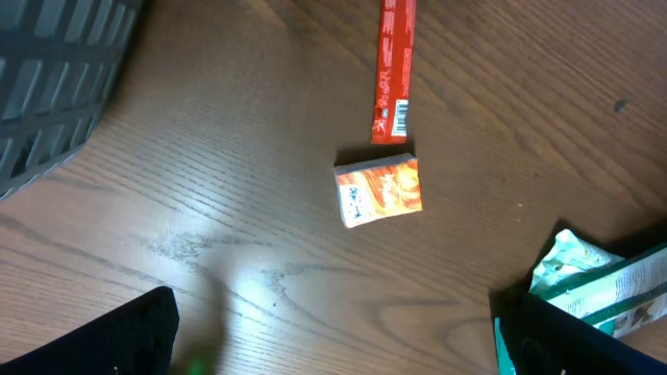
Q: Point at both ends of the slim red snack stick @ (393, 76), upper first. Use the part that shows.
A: (398, 0) and (389, 144)
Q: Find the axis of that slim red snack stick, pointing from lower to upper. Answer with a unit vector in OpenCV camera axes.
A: (0.03, -0.97, -0.26)
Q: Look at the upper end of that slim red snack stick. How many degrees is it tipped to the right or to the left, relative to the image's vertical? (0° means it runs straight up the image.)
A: right by 4°
